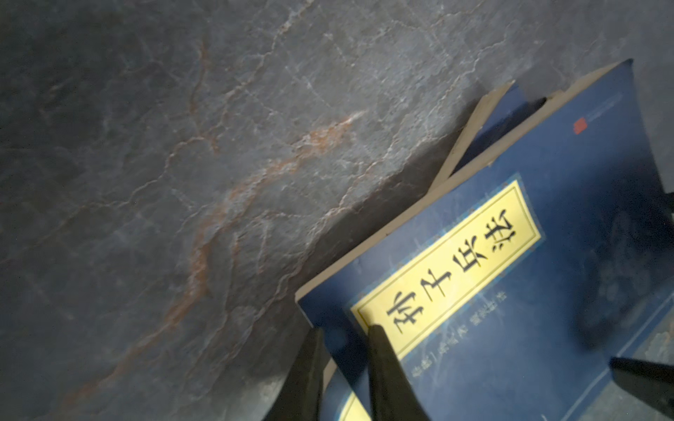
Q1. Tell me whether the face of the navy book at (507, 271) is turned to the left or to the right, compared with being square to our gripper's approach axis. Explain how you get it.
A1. Normal (right, down, forward): x=0.18, y=0.03, z=-0.98
Fingers: x=0.00, y=-0.46, z=0.89
Result: right

